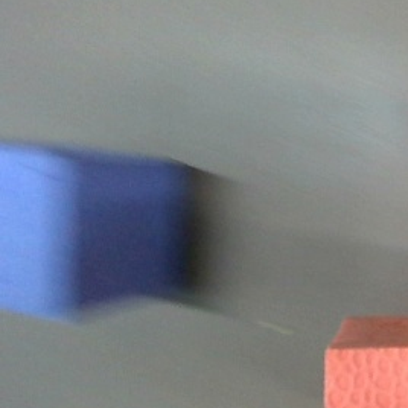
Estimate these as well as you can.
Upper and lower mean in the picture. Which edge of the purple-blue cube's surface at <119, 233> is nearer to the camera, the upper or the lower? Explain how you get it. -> Normal (right, down, forward): (0.80, 0.11, -0.59)
Result: the upper edge
